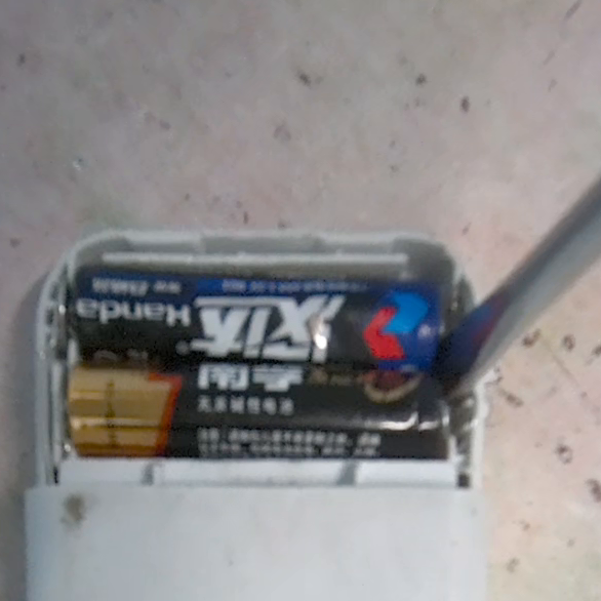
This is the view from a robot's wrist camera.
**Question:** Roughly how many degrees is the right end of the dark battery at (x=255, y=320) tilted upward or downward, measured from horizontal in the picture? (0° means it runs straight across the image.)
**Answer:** downward by 1°

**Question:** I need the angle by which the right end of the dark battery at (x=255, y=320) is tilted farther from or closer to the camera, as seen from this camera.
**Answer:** closer to the camera by 3°

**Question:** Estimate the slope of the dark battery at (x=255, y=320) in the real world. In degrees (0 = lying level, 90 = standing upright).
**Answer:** 1°

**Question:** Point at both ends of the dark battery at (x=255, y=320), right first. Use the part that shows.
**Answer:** (x=440, y=324) and (x=69, y=316)

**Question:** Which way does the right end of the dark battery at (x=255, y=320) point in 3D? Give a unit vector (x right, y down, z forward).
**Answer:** x=1.00, y=0.03, z=0.01

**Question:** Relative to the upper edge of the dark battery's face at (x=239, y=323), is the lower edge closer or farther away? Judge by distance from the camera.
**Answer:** closer

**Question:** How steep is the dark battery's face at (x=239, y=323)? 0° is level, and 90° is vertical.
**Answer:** 4°

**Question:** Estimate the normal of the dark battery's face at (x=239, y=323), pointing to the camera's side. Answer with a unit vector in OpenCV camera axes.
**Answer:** x=0.02, y=-0.30, z=-0.95

